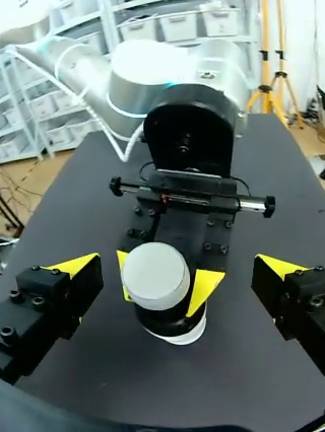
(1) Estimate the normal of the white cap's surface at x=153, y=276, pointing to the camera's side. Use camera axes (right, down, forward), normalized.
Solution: (-0.14, -0.57, -0.81)
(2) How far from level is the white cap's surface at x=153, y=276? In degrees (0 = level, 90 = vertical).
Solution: 6 deg
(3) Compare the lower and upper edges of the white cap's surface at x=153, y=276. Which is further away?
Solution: The upper edge
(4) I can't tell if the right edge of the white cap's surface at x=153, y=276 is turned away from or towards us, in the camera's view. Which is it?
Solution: Towards us
